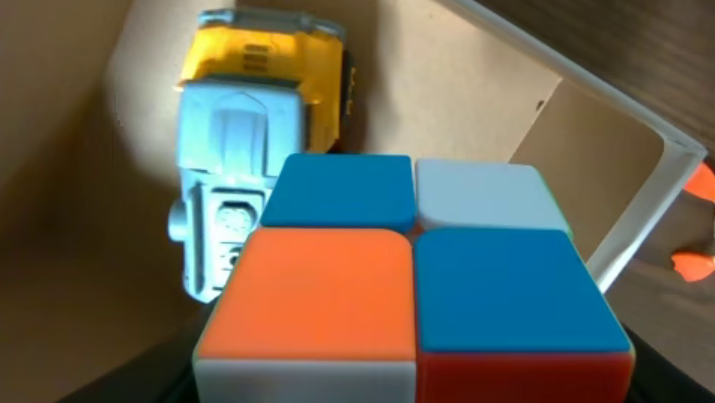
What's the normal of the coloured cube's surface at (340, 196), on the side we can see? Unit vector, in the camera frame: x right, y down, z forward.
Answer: (-0.01, -0.80, -0.60)
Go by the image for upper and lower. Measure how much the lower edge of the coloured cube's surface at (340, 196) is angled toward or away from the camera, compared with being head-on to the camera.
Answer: 54° toward
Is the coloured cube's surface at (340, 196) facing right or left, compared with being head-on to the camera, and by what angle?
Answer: 3° left
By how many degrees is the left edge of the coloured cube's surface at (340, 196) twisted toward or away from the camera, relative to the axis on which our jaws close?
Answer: 2° toward
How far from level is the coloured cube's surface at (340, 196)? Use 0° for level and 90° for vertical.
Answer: 78°
